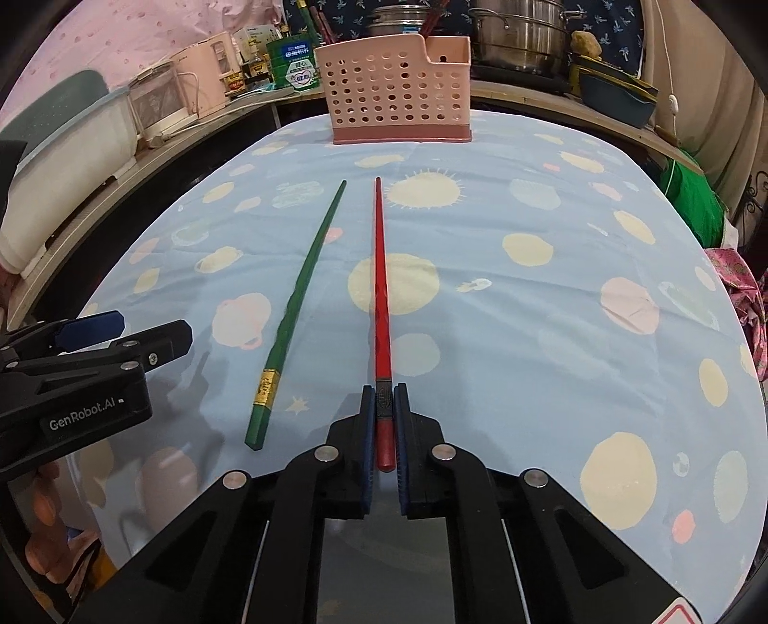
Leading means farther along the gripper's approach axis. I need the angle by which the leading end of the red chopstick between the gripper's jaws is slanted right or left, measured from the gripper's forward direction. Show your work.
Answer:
Ends: upper (377, 177); lower (387, 472)
Axis, lower to upper (right, down, forward): [-0.03, -0.74, 0.67]
Fingers: [0.00, -0.22, 0.98]
Result: Left by 2°
